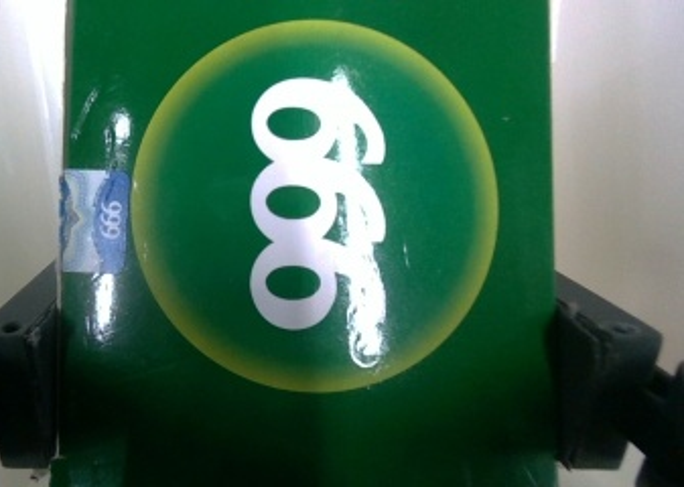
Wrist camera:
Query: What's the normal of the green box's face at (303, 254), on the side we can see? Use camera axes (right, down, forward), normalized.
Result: x=0.22, y=0.01, z=-0.98
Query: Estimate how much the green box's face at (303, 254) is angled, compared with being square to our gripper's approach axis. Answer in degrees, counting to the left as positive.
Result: -1
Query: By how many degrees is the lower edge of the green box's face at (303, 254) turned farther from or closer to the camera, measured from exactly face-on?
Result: 2 degrees farther from the camera
